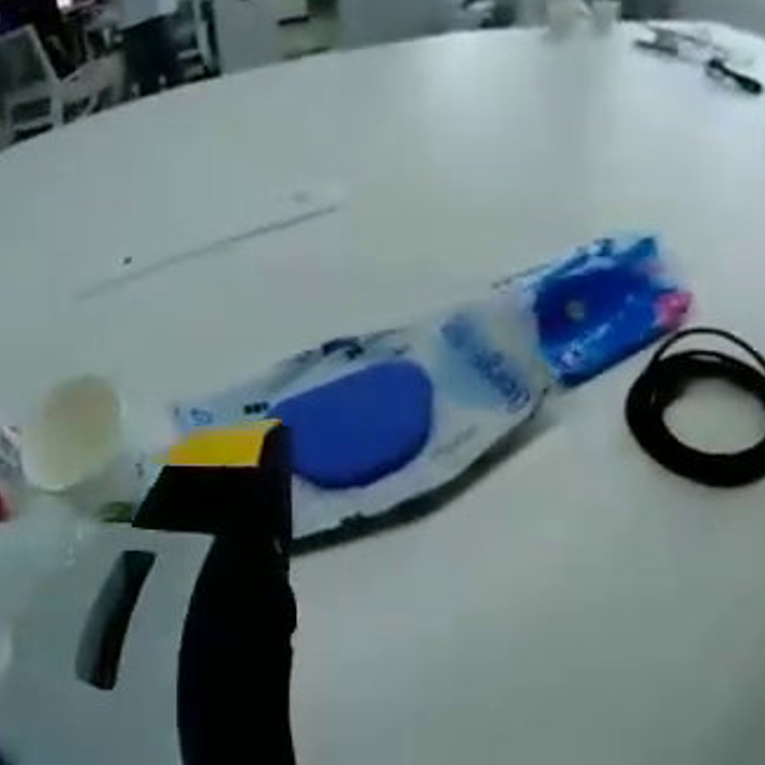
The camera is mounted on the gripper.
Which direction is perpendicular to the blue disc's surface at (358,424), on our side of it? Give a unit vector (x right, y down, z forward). [-0.13, -0.65, -0.75]
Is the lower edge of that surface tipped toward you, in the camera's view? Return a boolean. True
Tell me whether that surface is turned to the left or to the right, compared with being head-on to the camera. To the left
